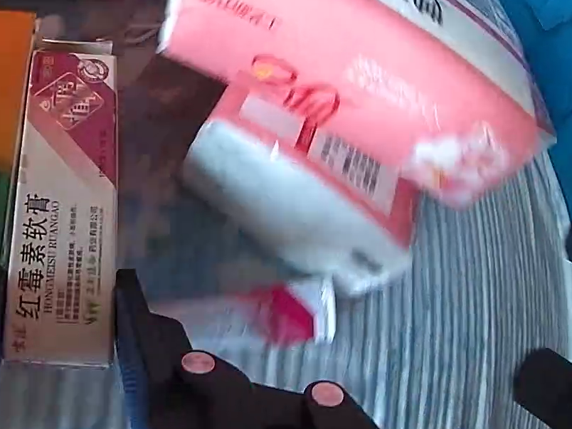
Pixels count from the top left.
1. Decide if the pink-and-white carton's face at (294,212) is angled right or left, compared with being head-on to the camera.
Left
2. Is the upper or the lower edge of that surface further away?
Lower
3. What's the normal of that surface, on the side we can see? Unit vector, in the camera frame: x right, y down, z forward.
[-0.36, 0.76, -0.54]
